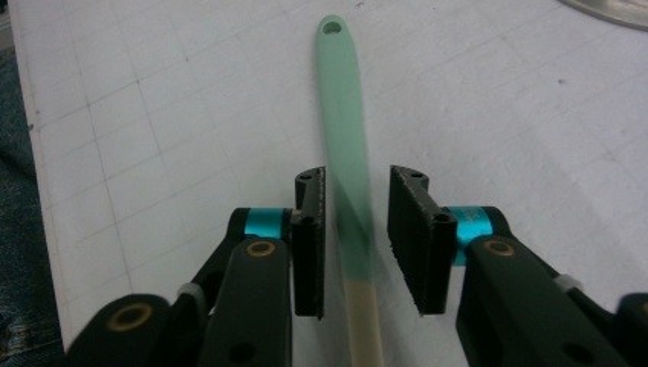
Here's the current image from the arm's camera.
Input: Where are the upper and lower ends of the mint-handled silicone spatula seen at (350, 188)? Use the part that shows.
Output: (332, 15) and (368, 366)
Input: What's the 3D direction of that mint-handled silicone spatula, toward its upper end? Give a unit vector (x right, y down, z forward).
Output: [-0.07, -0.94, 0.34]
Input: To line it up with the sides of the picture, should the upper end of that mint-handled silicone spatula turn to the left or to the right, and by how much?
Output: Turn it 6° right.
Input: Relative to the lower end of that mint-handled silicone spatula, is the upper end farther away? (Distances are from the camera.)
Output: Yes.
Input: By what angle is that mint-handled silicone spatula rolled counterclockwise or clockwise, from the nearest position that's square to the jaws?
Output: 5° CCW.
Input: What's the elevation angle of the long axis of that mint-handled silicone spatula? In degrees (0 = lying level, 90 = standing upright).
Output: 0°.
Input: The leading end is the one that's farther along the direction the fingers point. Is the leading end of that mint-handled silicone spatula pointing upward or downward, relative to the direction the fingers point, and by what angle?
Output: 52° up.
